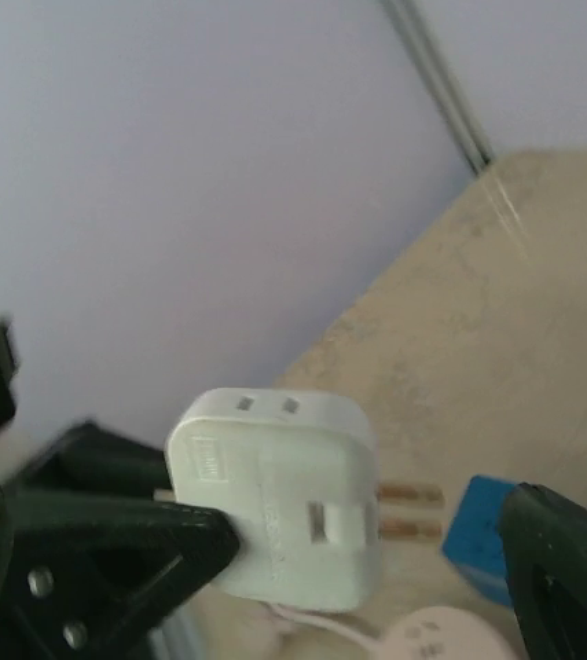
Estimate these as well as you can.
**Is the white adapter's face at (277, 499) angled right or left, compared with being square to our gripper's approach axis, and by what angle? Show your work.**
Normal (right, down, forward): (-0.21, 0.35, -0.91)
Fingers: (-0.06, -0.44, 0.89)
Result: left by 16°

